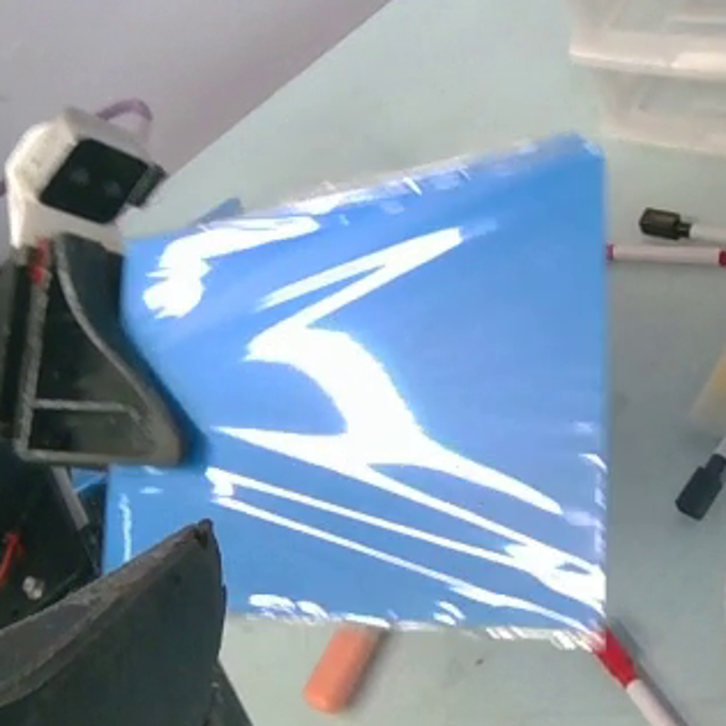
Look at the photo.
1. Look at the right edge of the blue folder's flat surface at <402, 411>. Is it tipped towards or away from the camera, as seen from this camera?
Towards.
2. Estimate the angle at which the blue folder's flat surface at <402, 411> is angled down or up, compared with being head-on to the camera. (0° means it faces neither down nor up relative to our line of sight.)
Up by 7 deg.
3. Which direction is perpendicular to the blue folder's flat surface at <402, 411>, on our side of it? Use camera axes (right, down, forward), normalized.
(-0.58, -0.14, -0.80)
